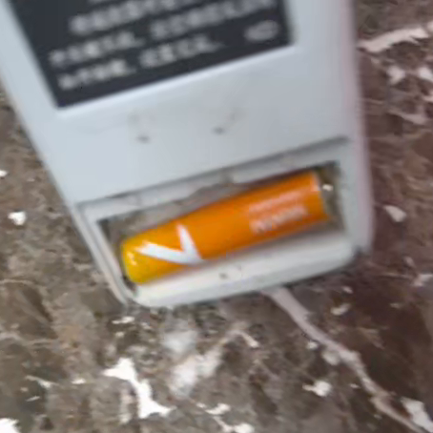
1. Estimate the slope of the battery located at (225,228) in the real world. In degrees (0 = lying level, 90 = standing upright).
30 degrees
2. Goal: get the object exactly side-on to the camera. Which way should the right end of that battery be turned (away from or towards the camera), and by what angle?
turn it away from the camera by 19 degrees
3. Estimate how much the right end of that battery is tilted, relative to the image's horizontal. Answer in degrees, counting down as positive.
-20
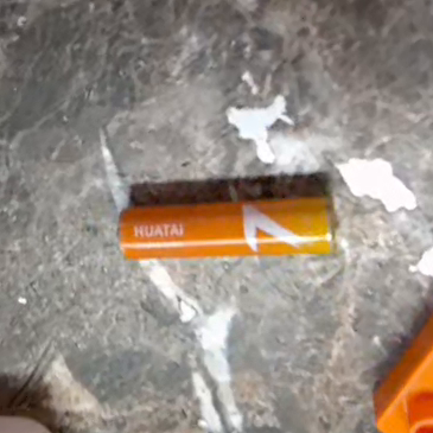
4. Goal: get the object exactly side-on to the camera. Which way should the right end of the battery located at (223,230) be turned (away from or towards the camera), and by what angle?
turn it away from the camera by 11 degrees
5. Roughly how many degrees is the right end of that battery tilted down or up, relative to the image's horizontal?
up by 3 degrees
